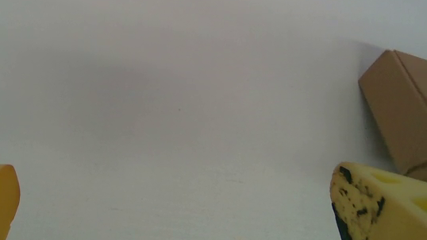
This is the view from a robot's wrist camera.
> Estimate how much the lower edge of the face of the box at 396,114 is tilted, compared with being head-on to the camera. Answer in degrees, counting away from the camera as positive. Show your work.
Normal (right, down, forward): x=-0.96, y=-0.15, z=-0.22
Result: -11
